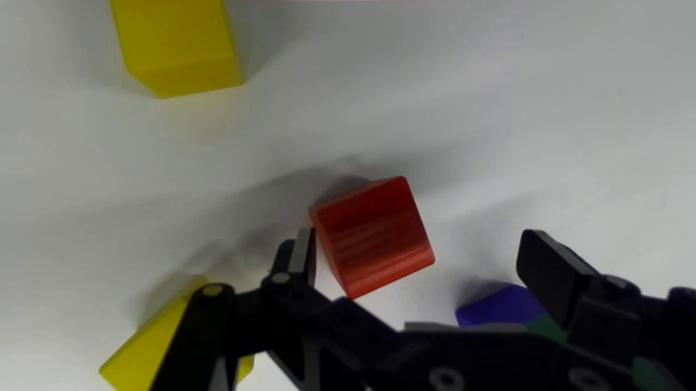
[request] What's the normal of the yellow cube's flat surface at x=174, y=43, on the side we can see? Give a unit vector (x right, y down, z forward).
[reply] x=0.18, y=0.00, z=-0.98
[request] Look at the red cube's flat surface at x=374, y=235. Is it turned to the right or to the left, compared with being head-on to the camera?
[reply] Right.
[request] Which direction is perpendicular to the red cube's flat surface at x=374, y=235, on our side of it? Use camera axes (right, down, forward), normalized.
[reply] x=0.19, y=-0.01, z=-0.98
